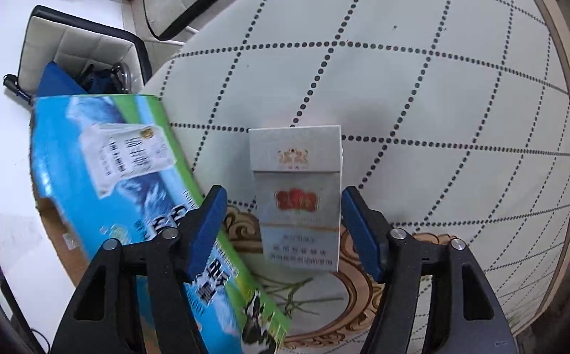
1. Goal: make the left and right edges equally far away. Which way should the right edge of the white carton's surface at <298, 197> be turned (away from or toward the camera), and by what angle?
turn it 14° away from the camera
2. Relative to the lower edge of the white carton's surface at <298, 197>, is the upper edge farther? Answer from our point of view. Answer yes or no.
no
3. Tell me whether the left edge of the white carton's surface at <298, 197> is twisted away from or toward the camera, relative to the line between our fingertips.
away from the camera
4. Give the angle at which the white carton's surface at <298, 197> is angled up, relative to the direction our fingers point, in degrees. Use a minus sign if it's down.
5
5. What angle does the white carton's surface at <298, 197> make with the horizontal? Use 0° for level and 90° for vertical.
2°
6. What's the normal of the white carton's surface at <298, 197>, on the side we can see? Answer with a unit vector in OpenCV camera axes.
(-0.28, 0.35, -0.90)
